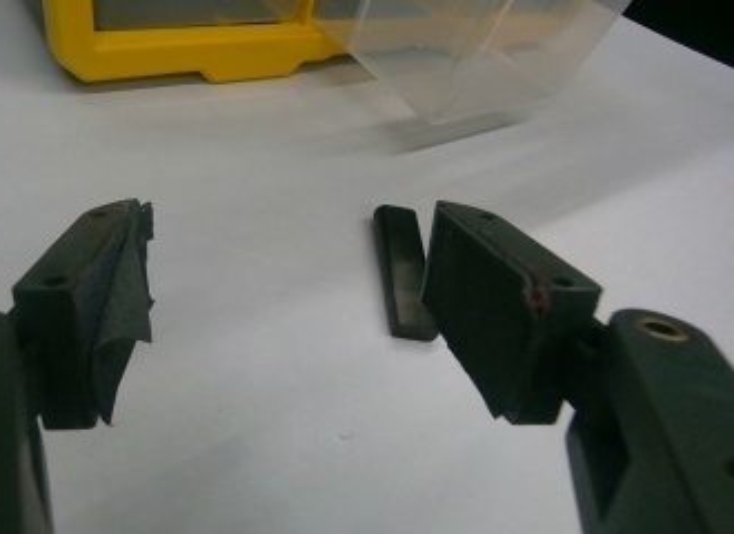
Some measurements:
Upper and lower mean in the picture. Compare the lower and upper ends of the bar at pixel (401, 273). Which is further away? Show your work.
Ends: upper (392, 203); lower (410, 343)
Axis, lower to upper (right, down, forward): x=-0.05, y=-0.76, z=0.65
Result: The upper end.
